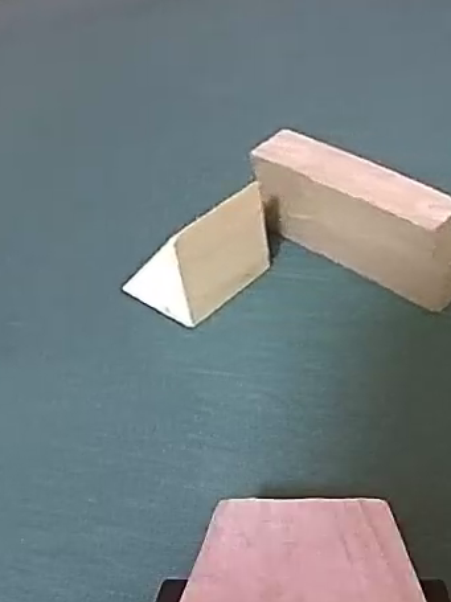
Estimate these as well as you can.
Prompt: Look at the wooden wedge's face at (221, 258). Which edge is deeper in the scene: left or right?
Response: The right edge.

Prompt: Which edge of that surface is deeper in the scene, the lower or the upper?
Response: The lower edge.

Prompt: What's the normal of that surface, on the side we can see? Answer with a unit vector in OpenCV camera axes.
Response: x=0.70, y=0.38, z=-0.61

